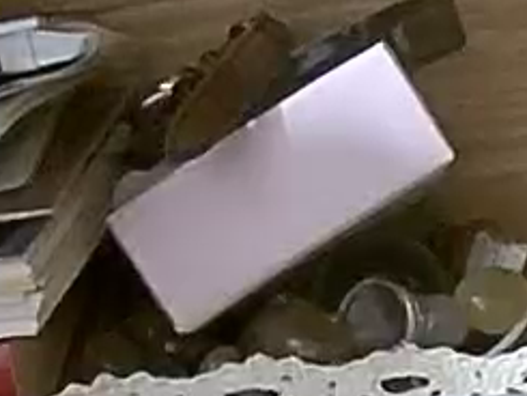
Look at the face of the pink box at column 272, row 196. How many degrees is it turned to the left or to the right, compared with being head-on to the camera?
left by 3°
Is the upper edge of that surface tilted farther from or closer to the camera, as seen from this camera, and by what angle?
0°
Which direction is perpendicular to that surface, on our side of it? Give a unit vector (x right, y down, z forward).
x=-0.06, y=-0.01, z=-1.00
